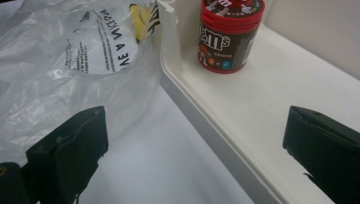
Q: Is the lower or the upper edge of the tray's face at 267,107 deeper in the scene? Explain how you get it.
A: Normal (right, down, forward): (0.00, -0.57, -0.82)
Result: Upper
